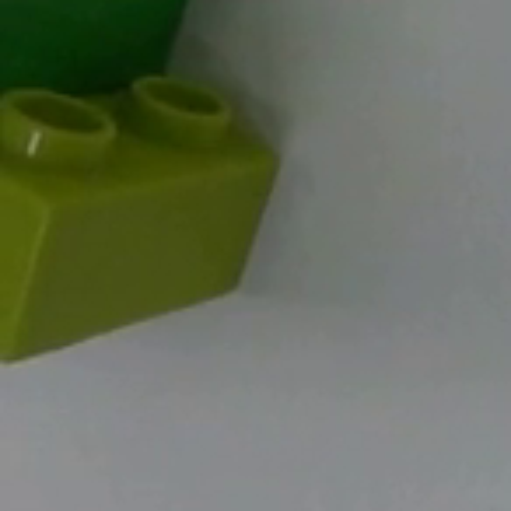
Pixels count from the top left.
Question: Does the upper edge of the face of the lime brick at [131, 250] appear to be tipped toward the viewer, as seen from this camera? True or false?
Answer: True

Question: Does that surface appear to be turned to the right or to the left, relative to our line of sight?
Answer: Right

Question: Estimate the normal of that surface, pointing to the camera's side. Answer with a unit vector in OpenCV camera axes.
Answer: (0.74, 0.48, -0.47)

